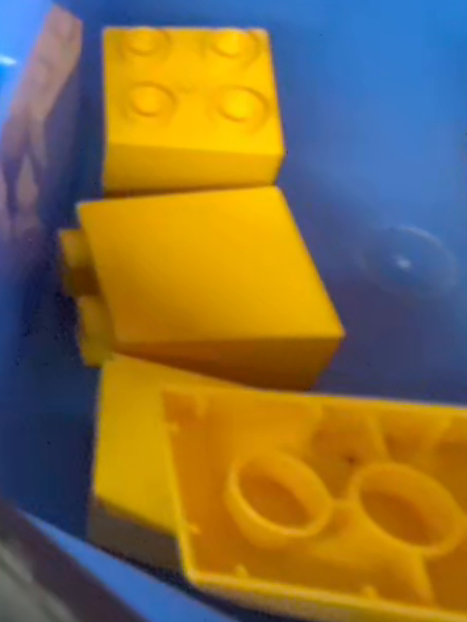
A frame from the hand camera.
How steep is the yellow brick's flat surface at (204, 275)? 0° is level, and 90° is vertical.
2°.
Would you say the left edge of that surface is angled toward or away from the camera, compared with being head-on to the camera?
Toward the camera.
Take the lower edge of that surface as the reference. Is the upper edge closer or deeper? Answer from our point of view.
Deeper.
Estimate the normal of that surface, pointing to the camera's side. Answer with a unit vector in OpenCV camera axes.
x=0.15, y=-0.33, z=-0.93
